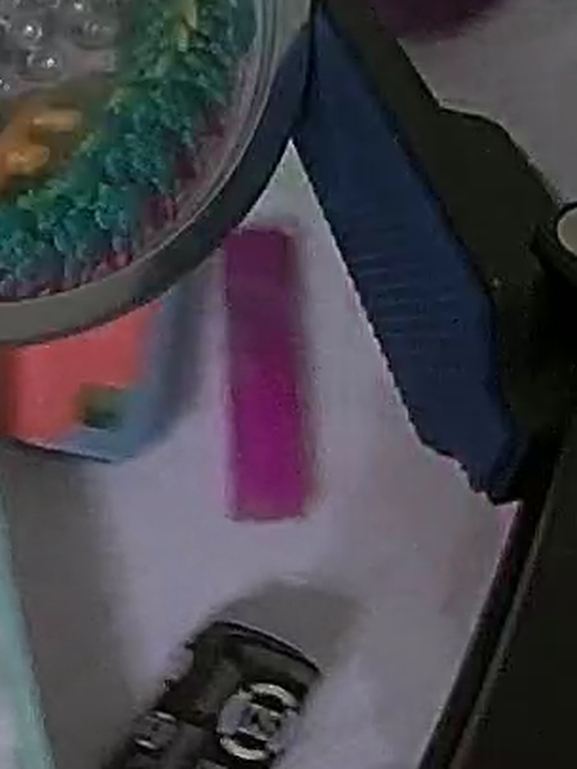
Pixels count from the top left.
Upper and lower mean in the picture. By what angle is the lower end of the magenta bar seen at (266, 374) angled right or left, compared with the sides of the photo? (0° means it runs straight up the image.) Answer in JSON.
{"direction": "right", "degrees": 3}
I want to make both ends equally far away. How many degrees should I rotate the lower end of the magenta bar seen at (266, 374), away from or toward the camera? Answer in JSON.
{"turn": "none", "degrees": 0}
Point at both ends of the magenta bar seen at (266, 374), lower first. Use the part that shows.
(273, 523) and (255, 224)
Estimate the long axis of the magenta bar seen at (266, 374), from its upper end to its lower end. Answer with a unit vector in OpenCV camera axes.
(0.09, 1.00, 0.01)
